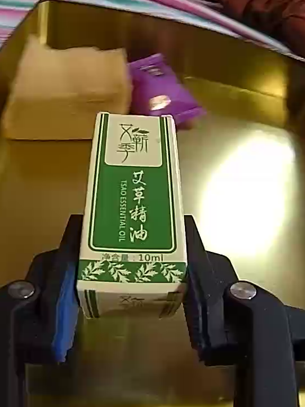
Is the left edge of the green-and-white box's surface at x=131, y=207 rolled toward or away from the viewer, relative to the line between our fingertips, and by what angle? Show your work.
Normal (right, down, forward): (0.08, -0.54, -0.84)
Line between the fingertips: (1.00, 0.00, 0.08)
Result: Toward by 1°
